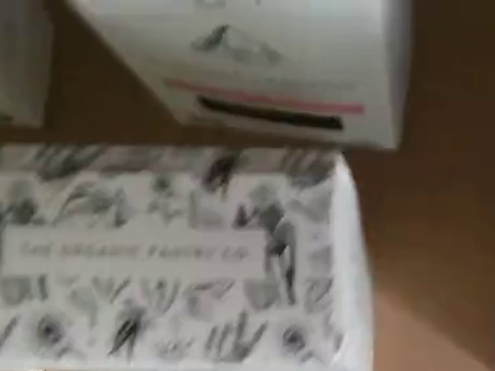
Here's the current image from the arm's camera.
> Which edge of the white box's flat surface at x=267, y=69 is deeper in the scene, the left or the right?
Left.
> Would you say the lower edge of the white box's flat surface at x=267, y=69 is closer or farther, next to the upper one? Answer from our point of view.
Farther.
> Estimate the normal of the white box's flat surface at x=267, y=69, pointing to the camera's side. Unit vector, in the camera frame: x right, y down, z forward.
[-0.16, 0.96, -0.25]
